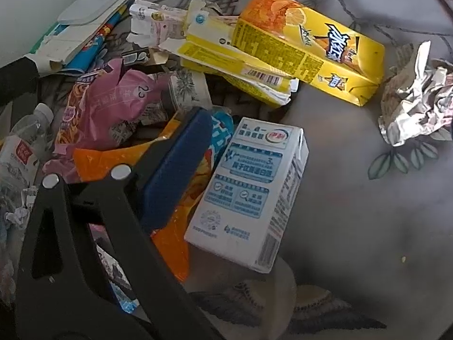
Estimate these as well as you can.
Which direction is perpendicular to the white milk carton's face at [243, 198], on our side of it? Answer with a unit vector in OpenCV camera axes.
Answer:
(-0.34, -0.45, -0.82)
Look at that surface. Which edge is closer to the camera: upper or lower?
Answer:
lower
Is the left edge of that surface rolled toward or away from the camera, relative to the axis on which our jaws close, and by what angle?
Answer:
5° away
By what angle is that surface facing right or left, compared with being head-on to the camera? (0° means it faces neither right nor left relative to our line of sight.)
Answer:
19° left
